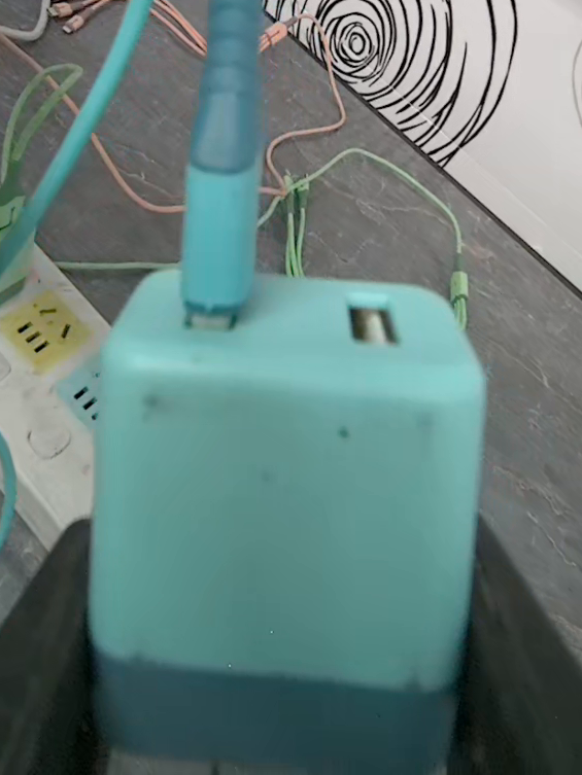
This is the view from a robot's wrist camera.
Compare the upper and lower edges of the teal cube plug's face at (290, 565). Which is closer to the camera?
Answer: Upper.
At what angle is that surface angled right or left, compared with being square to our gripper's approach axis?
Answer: Left by 3°.
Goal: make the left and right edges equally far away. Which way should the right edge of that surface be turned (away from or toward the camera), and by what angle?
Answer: 0°.
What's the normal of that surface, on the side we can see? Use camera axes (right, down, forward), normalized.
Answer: [0.00, 0.45, -0.89]
